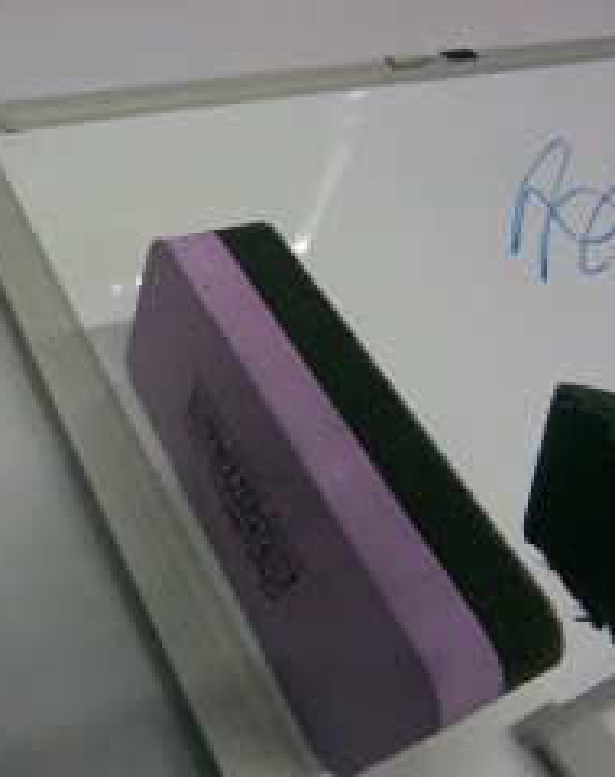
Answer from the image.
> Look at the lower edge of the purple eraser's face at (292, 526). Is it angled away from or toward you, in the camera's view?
Away.
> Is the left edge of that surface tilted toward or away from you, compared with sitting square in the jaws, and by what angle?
Away by 64 degrees.
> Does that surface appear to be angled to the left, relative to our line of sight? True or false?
True.
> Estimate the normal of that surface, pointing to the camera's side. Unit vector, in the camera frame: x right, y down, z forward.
x=-0.79, y=0.19, z=-0.58
